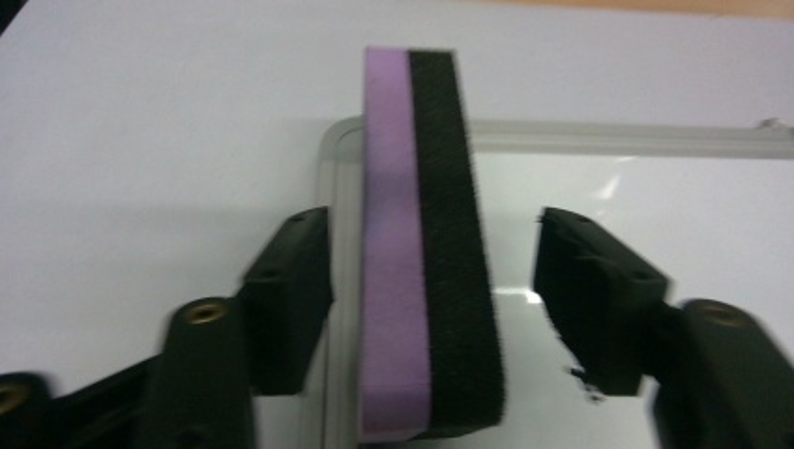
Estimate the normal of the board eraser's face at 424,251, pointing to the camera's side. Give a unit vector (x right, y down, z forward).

[0.05, -0.51, -0.86]

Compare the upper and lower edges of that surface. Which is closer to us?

the lower edge

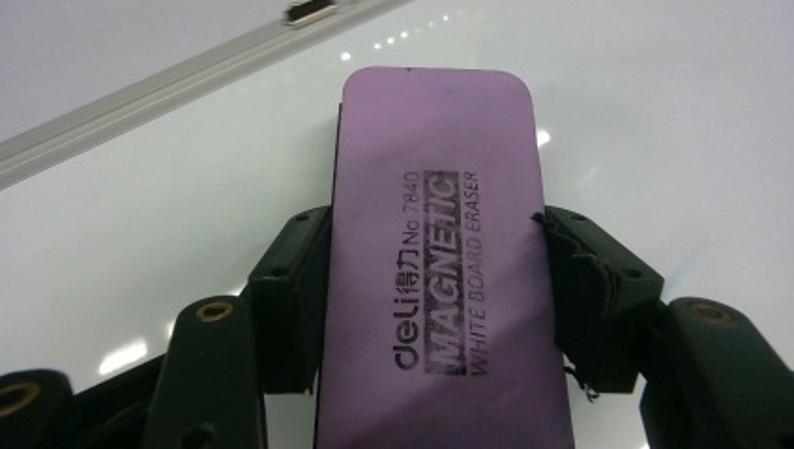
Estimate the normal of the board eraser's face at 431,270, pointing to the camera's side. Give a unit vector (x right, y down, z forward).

[0.03, -0.36, -0.93]

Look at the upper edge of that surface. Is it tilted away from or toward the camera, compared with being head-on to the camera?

away from the camera

